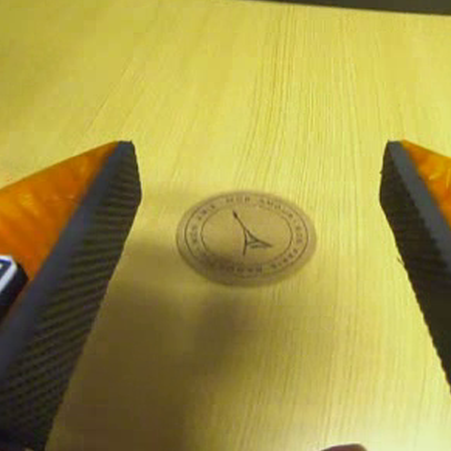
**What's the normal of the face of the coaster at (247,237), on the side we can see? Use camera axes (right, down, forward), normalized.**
(-0.01, -0.49, -0.87)

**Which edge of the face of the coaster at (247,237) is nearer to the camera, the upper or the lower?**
lower

